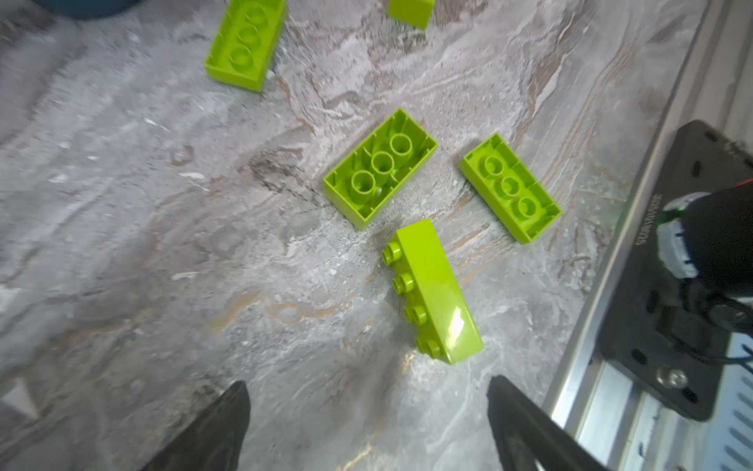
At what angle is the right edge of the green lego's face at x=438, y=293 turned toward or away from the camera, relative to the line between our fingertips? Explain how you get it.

Normal (right, down, forward): [0.15, -0.26, -0.95]
Line between the fingertips: [1.00, 0.00, 0.04]
Result: 7 degrees away

